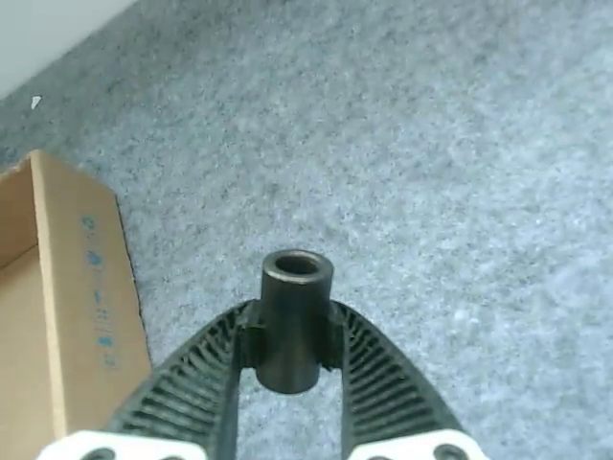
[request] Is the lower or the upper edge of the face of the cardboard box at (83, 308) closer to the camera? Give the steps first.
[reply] Normal (right, down, forward): [0.85, -0.49, -0.20]
Result: The lower edge.
